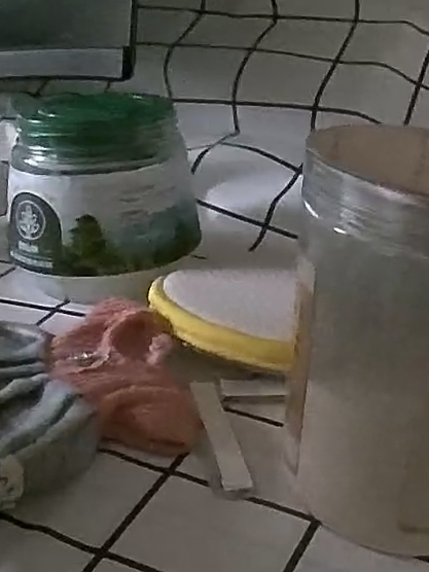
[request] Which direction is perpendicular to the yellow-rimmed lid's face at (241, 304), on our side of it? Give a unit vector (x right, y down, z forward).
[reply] x=0.01, y=-0.91, z=-0.42
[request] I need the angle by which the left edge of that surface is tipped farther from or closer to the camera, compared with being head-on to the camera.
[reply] 4 degrees closer to the camera
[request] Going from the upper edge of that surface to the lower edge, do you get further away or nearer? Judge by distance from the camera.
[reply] Nearer
